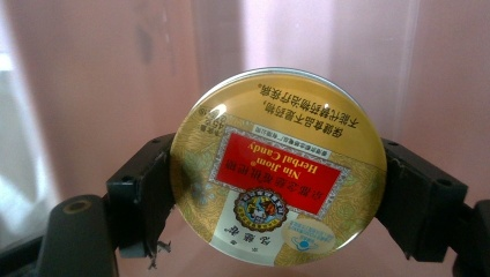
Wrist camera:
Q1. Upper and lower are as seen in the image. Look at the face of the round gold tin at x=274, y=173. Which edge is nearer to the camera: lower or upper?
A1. the upper edge

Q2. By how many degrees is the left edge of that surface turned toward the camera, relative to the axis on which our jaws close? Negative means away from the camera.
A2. -7

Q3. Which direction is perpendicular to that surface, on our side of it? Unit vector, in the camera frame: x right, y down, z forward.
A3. [-0.11, 0.29, -0.95]

